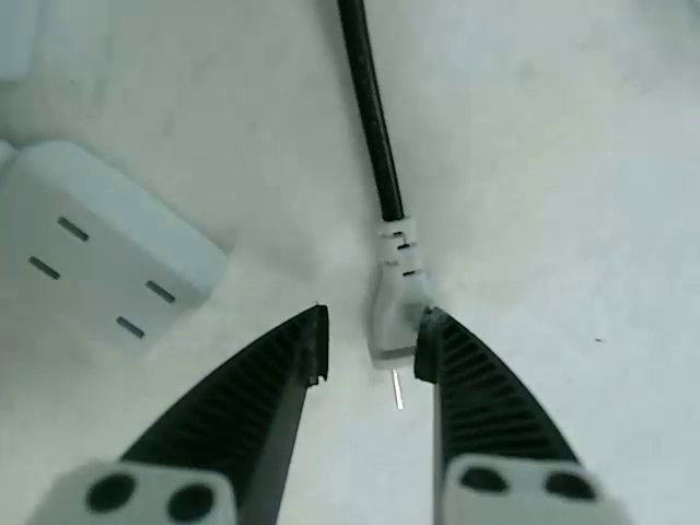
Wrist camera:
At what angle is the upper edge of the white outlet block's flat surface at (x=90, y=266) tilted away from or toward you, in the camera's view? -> toward me by 23 degrees
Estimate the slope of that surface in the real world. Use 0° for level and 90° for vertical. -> 2 degrees
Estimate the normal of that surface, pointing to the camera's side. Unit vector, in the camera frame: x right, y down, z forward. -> x=0.00, y=0.35, z=-0.94
